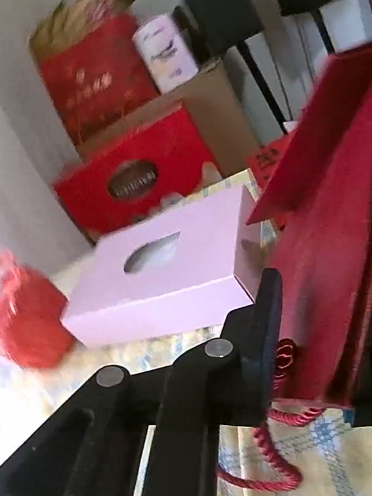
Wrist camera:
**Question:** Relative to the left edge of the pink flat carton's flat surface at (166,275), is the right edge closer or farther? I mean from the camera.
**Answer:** Closer.

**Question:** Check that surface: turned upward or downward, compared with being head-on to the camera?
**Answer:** Upward.

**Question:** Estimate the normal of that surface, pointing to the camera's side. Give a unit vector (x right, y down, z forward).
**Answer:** (-0.52, -0.70, -0.49)

